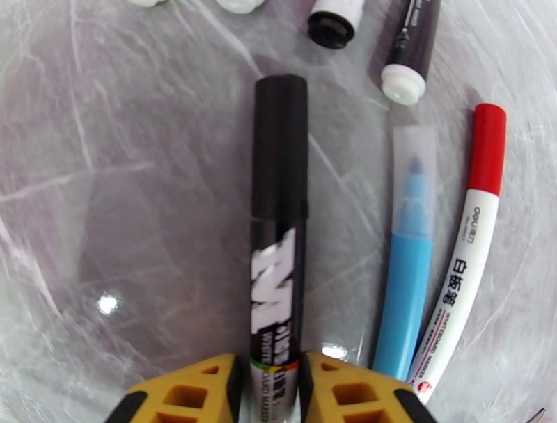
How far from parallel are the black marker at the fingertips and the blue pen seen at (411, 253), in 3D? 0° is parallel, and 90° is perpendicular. 0°.
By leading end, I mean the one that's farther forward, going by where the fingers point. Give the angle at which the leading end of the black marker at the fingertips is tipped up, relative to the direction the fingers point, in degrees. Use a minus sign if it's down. 69
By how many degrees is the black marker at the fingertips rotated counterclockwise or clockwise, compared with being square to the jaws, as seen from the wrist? Clockwise by 1°.
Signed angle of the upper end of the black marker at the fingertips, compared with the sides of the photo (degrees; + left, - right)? -2
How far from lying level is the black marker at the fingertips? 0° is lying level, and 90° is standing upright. 1°.
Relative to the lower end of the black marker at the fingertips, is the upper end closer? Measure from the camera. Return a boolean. True
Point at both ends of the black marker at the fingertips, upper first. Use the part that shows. (282, 75) and (271, 422)
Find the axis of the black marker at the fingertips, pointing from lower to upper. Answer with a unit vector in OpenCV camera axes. (0.03, -1.00, -0.08)
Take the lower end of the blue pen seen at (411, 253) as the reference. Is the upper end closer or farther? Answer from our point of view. Closer.
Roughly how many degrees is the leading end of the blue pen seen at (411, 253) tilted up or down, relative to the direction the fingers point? Up by 69°.
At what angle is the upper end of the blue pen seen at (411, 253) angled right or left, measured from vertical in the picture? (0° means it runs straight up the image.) Right by 6°.
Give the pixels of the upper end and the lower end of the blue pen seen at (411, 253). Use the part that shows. (414, 125) and (388, 378)
